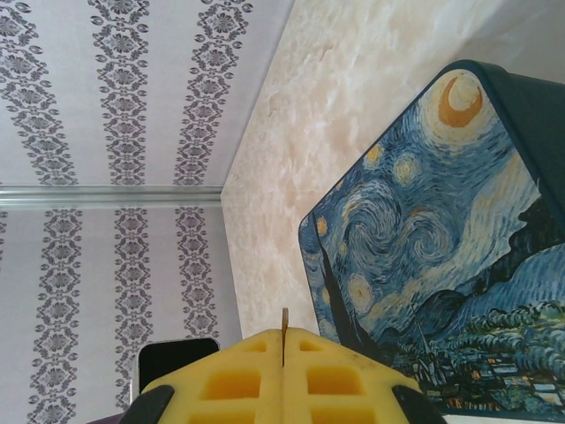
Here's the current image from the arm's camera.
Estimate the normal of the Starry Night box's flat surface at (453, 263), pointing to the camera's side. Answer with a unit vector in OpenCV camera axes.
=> [-0.92, 0.03, -0.40]
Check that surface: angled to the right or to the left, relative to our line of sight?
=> Left.
